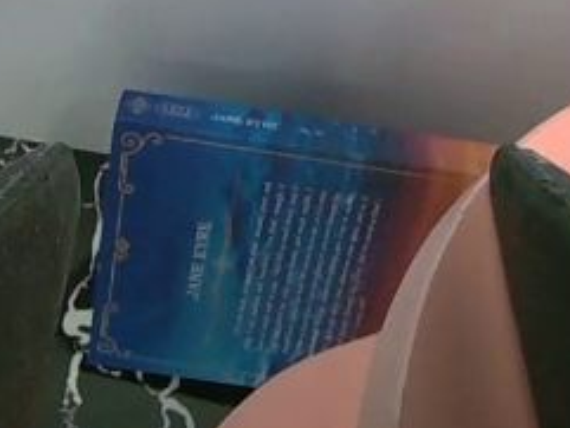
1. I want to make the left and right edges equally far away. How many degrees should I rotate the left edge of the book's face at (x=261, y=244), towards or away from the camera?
turn it 8° away from the camera
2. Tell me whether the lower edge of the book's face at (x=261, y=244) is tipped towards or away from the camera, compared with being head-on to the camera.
away
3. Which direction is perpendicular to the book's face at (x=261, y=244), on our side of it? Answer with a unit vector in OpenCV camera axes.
x=0.13, y=0.55, z=-0.83
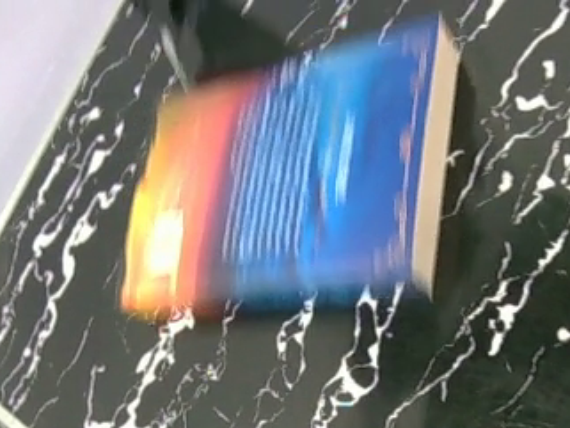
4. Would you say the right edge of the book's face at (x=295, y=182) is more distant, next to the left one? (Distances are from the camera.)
no
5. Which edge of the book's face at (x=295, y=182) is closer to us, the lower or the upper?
lower
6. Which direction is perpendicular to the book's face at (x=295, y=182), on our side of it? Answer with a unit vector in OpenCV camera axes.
x=-0.54, y=-0.41, z=-0.73
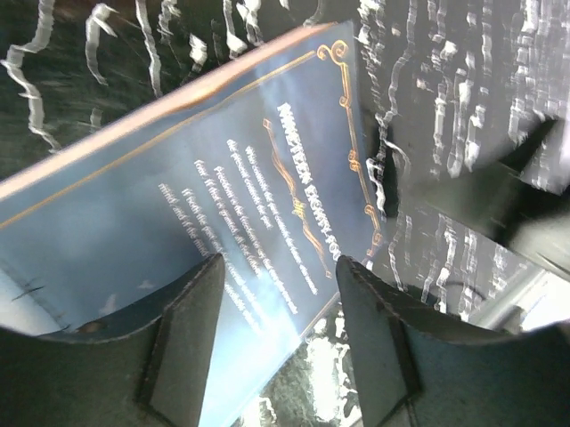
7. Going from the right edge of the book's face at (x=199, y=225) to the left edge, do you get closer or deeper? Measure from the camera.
closer
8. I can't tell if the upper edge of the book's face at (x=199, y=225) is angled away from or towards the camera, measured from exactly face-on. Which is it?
towards
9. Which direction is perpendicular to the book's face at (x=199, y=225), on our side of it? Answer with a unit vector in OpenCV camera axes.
x=0.67, y=0.16, z=-0.73
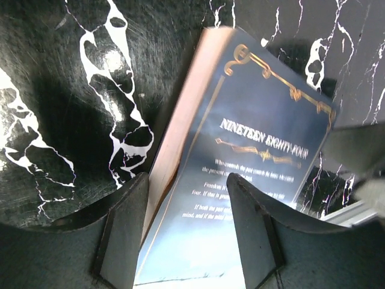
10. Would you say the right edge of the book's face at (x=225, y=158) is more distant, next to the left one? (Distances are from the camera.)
yes
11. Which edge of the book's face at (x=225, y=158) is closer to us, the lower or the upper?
upper
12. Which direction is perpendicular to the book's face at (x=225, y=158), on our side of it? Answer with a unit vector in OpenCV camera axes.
x=0.49, y=0.36, z=-0.79
